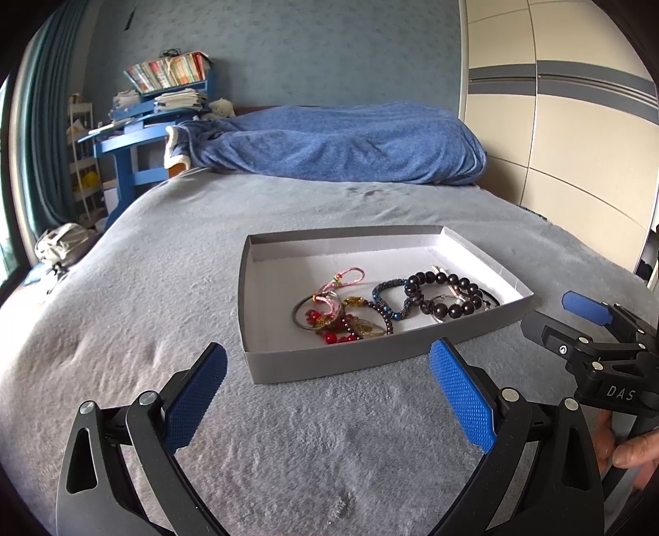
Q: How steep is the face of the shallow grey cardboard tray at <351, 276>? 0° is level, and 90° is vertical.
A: 0°
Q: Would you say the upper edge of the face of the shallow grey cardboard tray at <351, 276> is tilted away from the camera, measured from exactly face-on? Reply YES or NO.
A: YES
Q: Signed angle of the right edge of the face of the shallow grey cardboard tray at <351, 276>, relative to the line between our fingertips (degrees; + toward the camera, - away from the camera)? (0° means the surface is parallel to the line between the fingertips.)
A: -2
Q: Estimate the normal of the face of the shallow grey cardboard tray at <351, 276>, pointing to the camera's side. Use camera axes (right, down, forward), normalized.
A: x=0.04, y=-0.86, z=-0.51
